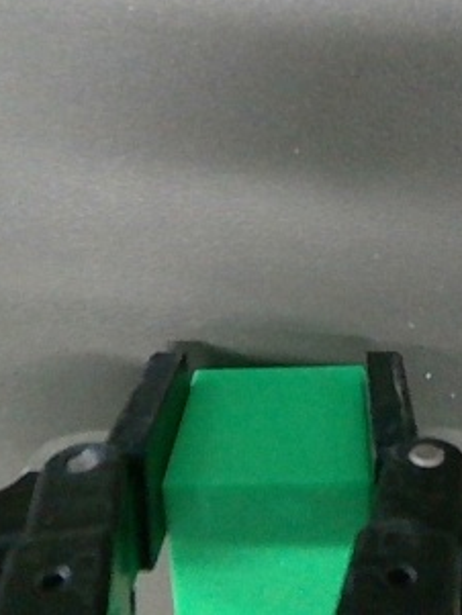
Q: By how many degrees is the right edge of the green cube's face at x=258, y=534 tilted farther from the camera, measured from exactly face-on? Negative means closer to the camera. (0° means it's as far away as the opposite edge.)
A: -6
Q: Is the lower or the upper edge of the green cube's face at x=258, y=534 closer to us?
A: upper
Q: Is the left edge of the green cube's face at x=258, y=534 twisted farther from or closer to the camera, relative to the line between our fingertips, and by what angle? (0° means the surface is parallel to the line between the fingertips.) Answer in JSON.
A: {"direction": "none", "degrees": 0}
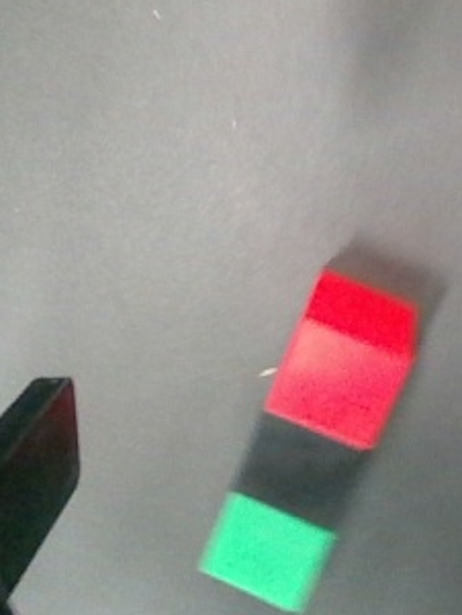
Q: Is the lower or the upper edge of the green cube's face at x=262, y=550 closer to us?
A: upper
